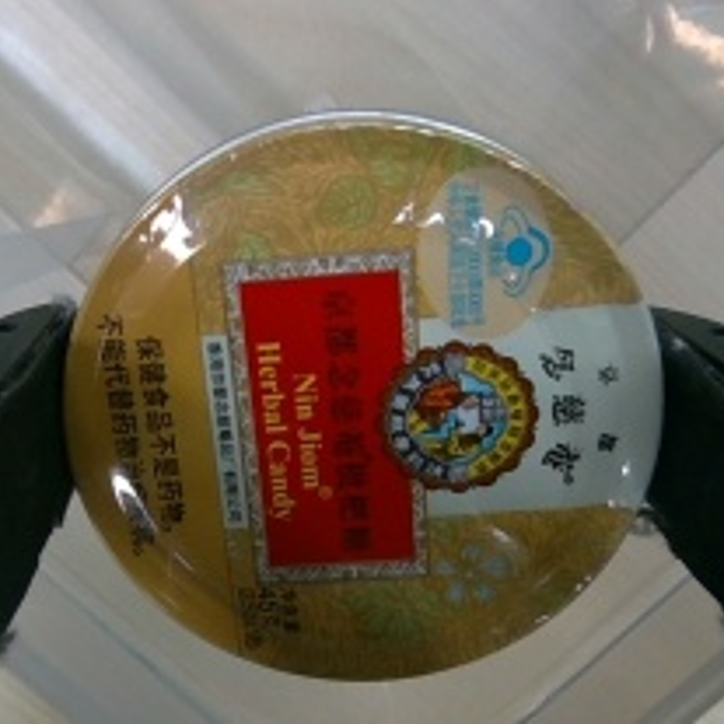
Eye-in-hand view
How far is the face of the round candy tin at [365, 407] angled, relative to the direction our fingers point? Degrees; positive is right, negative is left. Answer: -3
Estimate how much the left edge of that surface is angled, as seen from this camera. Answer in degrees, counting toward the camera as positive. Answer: 3
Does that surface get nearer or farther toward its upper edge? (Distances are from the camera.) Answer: nearer
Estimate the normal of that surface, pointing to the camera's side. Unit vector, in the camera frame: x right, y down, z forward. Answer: [0.05, 0.20, -0.98]
